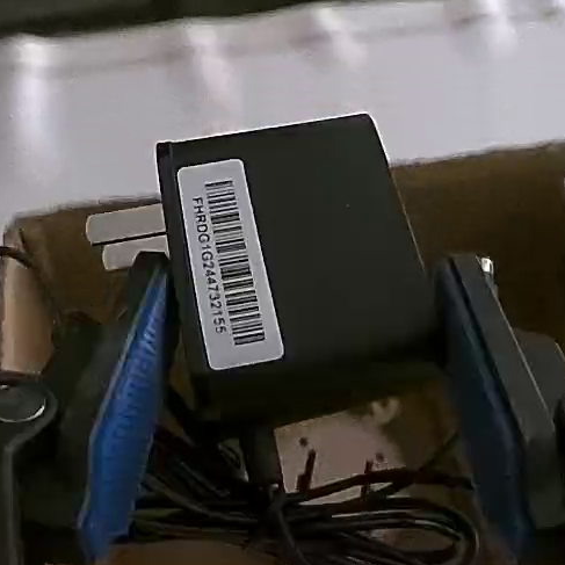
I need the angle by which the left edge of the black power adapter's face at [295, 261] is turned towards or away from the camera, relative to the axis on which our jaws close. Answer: 1 deg away.
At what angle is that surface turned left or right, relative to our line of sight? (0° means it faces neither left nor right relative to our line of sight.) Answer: 1 deg left.
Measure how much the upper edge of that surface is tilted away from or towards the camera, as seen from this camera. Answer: 24 deg away.
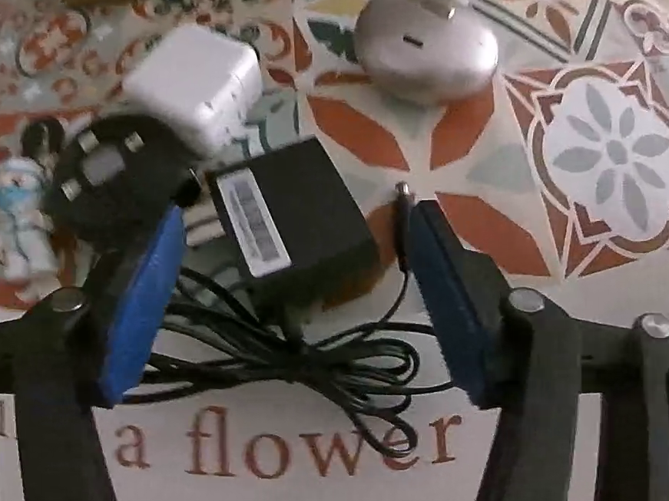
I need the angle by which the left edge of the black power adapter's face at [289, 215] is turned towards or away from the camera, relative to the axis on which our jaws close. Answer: 5 deg away.
